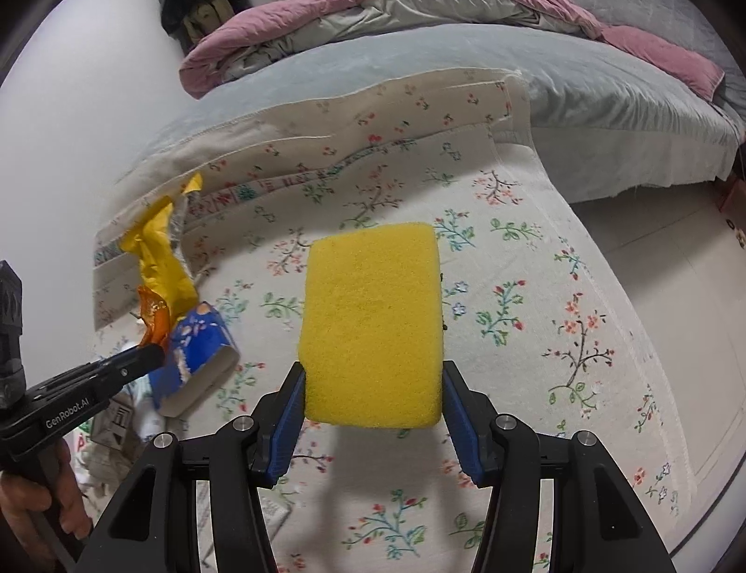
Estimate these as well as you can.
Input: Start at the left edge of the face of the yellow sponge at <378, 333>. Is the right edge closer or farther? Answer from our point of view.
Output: closer
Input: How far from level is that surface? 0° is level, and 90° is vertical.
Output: 13 degrees
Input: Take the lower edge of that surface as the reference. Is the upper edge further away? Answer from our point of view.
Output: yes
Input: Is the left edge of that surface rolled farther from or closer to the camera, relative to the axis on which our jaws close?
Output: farther
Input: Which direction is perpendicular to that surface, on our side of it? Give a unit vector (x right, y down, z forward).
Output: (-0.23, -0.32, -0.92)
